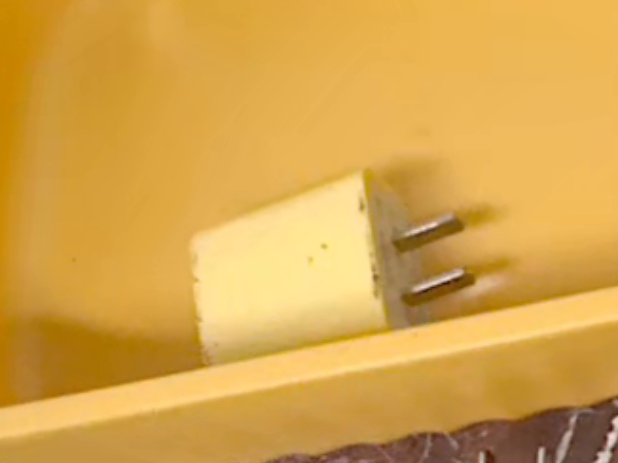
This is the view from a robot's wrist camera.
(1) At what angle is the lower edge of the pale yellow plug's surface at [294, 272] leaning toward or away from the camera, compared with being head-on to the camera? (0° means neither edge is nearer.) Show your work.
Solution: Normal (right, down, forward): x=-0.47, y=-0.42, z=-0.77
Result: 27° toward
